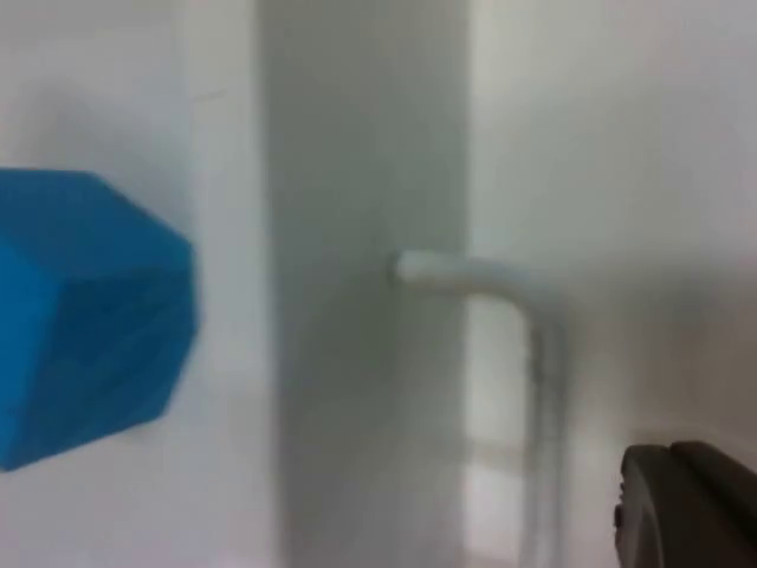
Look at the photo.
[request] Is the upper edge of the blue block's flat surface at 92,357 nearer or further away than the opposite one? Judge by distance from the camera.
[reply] nearer
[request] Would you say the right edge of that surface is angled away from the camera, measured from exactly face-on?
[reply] yes
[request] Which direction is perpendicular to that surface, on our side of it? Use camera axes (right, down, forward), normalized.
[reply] x=0.82, y=0.48, z=-0.32
